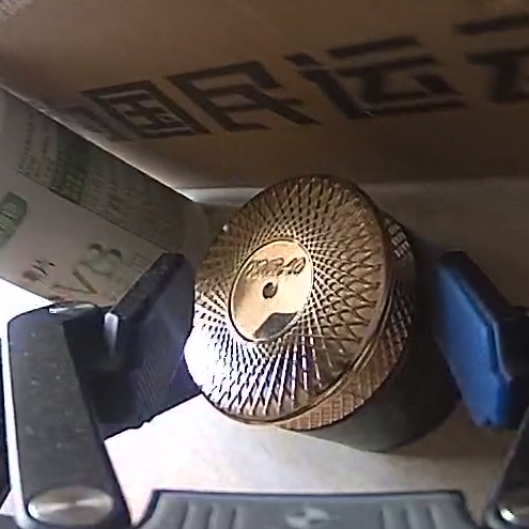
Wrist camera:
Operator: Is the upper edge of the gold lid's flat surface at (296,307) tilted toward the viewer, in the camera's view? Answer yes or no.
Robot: No.
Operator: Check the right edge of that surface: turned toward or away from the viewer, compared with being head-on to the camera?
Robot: Toward the viewer.
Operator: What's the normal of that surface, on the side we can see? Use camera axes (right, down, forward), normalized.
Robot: (-0.55, -0.30, -0.78)
